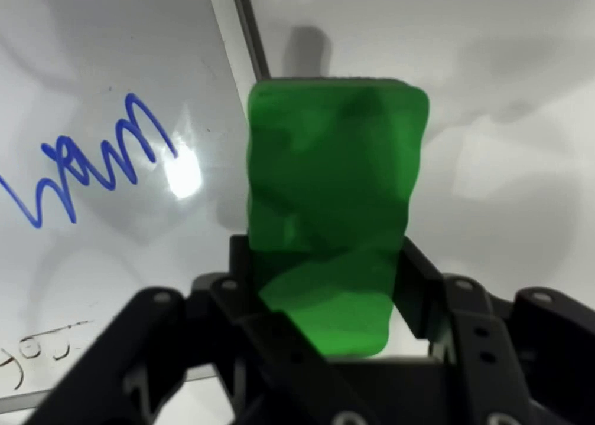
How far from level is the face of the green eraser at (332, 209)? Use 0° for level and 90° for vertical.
3°
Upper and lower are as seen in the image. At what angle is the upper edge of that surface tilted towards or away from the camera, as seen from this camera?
21° towards
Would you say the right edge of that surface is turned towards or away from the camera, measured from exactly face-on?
away
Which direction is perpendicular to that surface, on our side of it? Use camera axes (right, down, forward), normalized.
(0.09, 0.36, -0.93)
